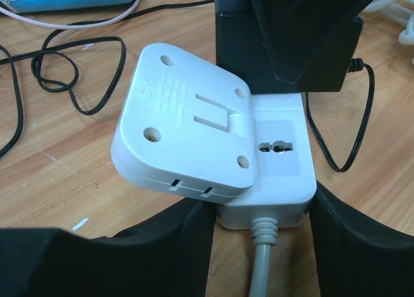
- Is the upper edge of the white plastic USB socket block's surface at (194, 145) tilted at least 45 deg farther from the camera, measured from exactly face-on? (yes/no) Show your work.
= Normal (right, down, forward): x=0.44, y=-0.50, z=-0.74
Result: no
